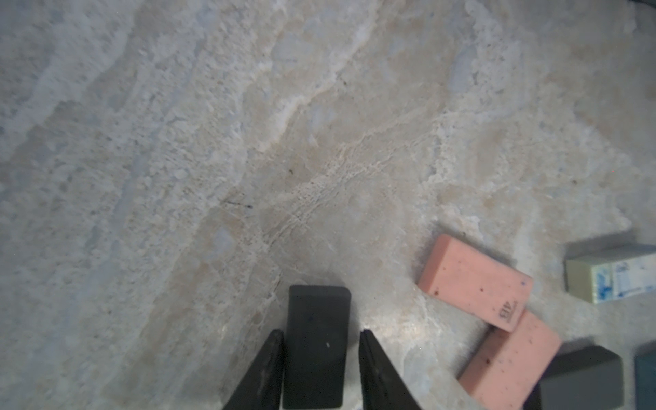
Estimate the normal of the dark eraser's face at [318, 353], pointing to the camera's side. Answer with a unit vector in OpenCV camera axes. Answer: x=0.11, y=-0.01, z=-0.99
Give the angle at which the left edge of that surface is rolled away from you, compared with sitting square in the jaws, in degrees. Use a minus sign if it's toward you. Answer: -5
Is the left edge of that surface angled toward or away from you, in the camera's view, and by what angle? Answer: 5° toward me
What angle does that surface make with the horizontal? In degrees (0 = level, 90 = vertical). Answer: 4°
